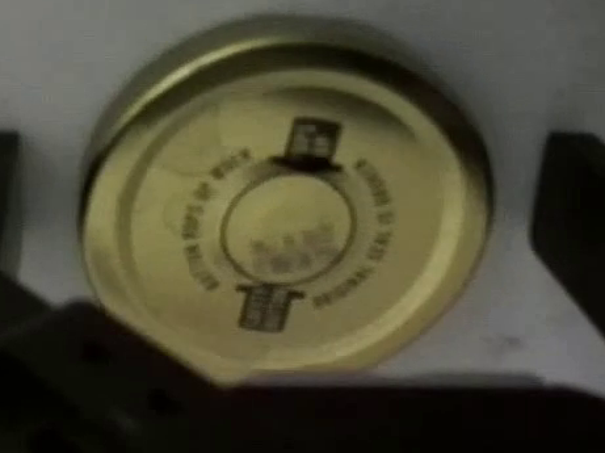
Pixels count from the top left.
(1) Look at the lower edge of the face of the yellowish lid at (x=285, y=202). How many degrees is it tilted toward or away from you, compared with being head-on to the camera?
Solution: 31° away from me.
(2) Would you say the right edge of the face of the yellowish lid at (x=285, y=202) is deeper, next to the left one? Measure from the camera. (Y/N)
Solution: Y
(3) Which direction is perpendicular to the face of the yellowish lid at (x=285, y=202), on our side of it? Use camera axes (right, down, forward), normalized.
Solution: (0.21, 0.53, -0.82)
